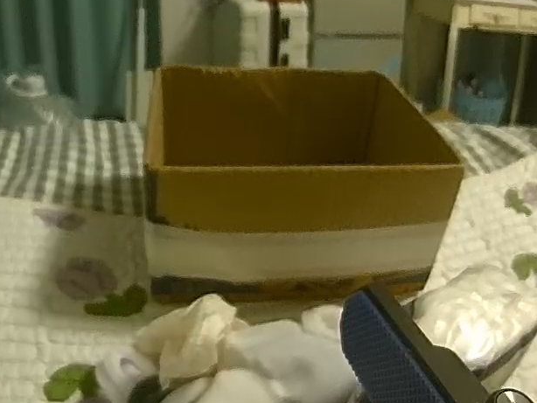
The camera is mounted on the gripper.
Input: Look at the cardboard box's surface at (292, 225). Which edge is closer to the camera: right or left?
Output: The left edge.
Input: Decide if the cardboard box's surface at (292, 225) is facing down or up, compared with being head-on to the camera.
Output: Down.
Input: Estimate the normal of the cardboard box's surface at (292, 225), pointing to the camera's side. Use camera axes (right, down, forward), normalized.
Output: [0.18, 0.53, -0.83]
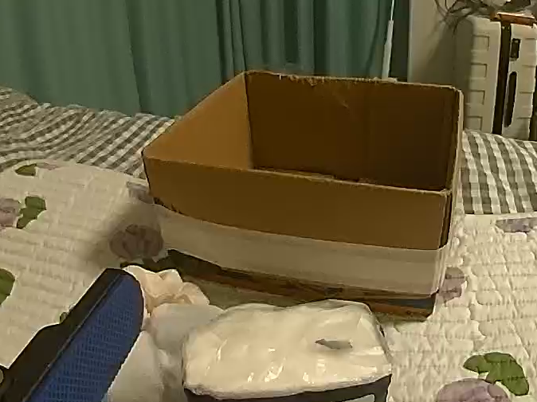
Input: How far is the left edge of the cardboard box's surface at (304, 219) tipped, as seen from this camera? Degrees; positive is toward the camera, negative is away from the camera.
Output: -19
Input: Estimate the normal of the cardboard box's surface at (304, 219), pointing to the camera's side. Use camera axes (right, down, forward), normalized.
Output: [-0.33, 0.52, -0.79]
